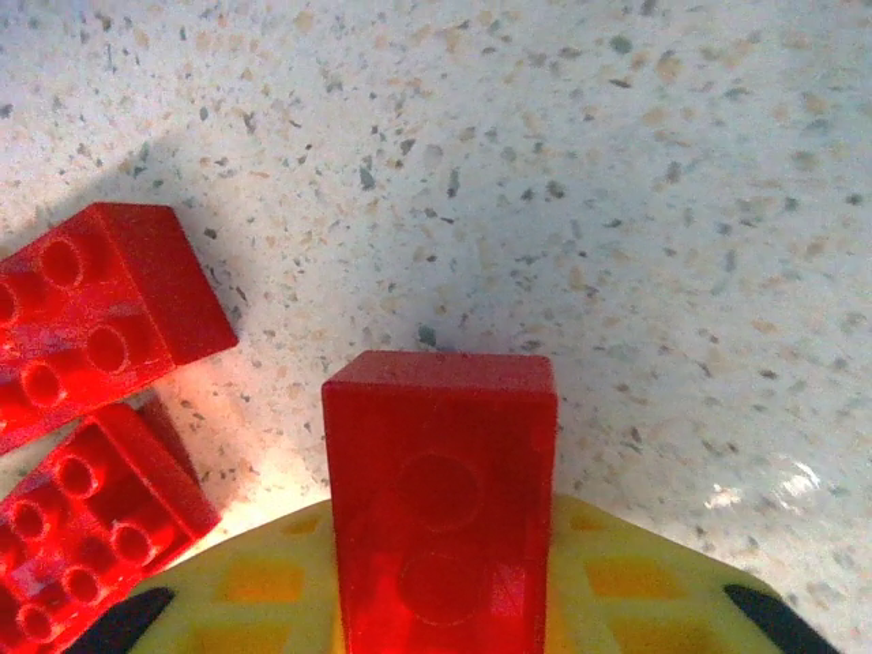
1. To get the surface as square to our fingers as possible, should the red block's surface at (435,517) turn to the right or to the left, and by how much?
Turn it right by 5°
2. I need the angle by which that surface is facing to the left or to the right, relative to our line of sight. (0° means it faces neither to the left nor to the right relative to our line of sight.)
Left by 7°
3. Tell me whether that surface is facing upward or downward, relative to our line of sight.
Down
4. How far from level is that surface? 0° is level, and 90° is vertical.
6°
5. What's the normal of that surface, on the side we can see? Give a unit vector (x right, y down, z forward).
(-0.10, 0.20, -0.97)
